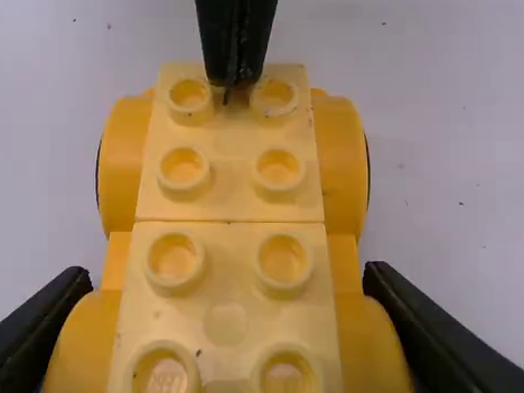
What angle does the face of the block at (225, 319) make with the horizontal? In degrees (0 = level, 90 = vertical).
1 degree
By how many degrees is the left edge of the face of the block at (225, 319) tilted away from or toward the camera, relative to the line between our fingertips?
0 degrees
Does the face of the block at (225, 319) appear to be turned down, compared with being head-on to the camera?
nope
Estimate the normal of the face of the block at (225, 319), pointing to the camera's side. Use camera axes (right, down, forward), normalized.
[0.04, -0.46, -0.89]
